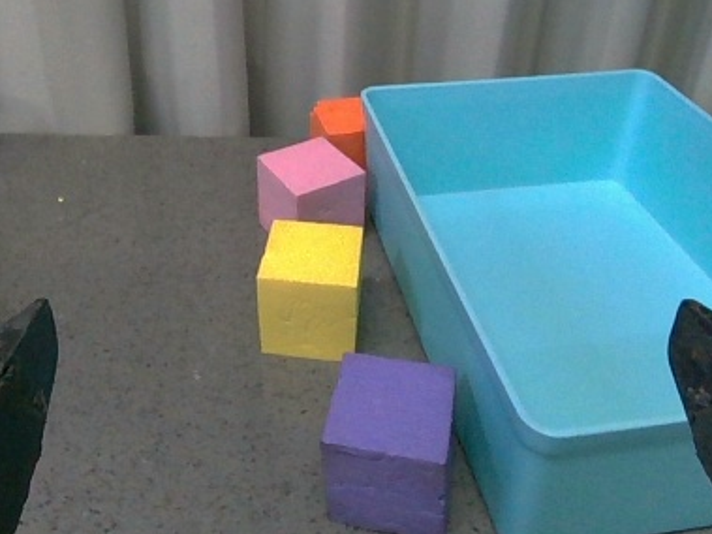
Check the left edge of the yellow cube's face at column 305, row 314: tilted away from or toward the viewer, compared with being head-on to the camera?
Away from the viewer

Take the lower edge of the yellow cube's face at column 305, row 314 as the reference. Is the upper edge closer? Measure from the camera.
Yes

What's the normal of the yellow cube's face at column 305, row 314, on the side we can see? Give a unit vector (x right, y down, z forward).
(-0.11, 0.66, -0.74)

